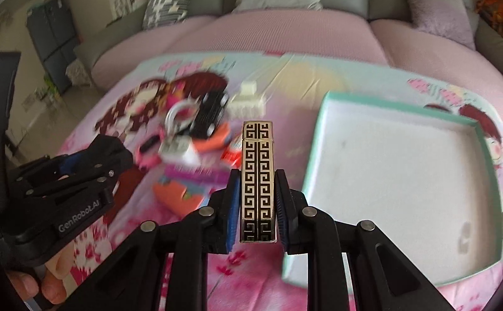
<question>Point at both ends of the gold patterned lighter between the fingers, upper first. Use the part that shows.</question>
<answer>column 257, row 120 and column 257, row 242</answer>
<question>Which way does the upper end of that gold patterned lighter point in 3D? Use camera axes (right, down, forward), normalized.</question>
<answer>(0.02, -0.93, 0.36)</answer>
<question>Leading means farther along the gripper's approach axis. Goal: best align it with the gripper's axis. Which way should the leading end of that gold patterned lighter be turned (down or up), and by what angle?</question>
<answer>turn it down by 45 degrees</answer>
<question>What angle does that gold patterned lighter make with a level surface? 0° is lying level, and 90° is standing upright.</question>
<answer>14 degrees</answer>
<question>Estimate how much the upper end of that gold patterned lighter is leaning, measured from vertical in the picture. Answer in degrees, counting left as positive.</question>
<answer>0</answer>
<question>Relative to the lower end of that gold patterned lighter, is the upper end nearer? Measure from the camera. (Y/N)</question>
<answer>N</answer>
